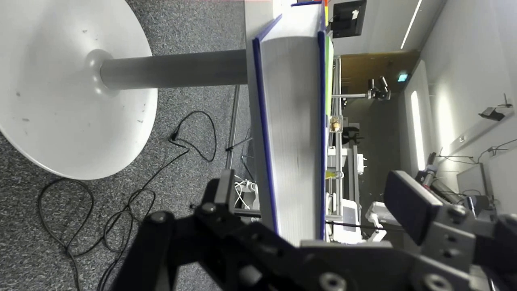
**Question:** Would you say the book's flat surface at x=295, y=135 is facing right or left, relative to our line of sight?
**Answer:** Left.

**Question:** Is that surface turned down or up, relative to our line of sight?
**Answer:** Down.

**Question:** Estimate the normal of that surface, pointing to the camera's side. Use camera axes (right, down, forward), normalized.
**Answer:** (-0.29, 0.48, -0.83)

